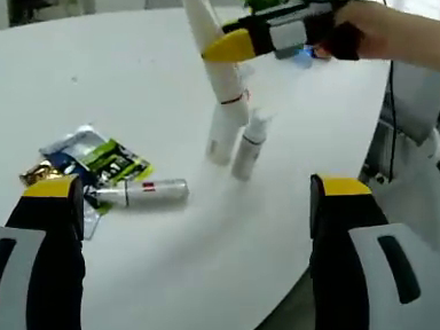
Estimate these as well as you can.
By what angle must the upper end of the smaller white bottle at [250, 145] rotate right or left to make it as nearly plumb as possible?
0°
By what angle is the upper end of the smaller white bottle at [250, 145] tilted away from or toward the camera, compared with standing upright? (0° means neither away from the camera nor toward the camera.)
3° away from the camera
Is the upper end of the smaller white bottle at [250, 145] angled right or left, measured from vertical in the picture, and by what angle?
21° right
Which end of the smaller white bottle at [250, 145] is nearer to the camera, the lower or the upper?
the upper end
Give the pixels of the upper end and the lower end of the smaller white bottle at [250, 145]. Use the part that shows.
[262, 111] and [237, 178]
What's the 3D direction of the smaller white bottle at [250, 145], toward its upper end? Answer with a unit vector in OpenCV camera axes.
[0.22, -0.70, -0.68]
